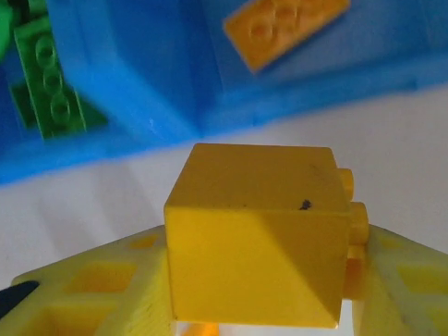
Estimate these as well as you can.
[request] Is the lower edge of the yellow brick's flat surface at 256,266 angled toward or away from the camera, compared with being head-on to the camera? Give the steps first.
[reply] Normal (right, down, forward): (-0.11, 0.45, -0.88)
Result: Away
